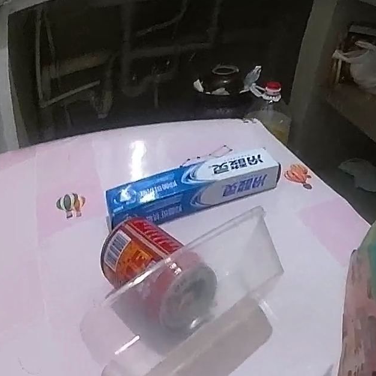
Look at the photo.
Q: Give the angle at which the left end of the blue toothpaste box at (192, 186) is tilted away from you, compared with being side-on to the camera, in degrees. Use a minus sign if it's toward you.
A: -16
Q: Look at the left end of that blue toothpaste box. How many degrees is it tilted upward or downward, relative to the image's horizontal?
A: down by 16 deg
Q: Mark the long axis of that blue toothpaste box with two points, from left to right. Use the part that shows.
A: (107, 214) and (279, 165)
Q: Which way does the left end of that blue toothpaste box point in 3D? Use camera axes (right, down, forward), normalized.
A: [-0.94, 0.22, -0.24]
